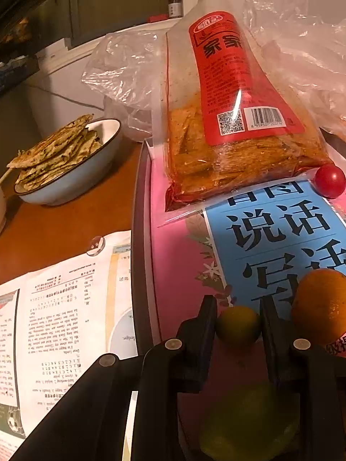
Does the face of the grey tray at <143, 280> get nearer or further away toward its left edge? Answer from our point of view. nearer
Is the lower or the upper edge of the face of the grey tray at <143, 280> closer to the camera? the lower edge
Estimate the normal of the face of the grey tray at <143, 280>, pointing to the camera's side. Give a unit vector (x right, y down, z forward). x=0.93, y=-0.31, z=-0.20
